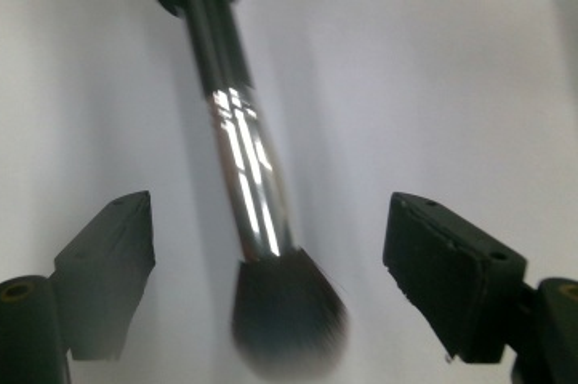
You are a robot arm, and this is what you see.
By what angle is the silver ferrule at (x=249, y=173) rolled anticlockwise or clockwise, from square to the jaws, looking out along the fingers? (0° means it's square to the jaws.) 16 deg anticlockwise
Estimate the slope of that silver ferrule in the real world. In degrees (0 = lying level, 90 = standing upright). 0 deg
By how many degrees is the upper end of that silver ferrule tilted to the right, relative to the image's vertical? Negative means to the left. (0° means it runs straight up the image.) -15
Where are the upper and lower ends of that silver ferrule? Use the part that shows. (x=226, y=87) and (x=272, y=257)
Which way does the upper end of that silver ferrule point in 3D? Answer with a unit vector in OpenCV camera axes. [-0.27, -0.96, 0.06]
